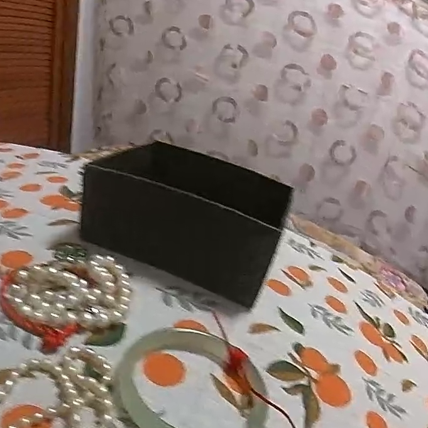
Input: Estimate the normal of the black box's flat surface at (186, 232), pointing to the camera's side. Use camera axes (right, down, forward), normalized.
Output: [-0.28, 0.28, -0.92]
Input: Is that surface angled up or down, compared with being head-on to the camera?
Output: Down.
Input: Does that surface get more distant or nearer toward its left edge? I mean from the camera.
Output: More distant.
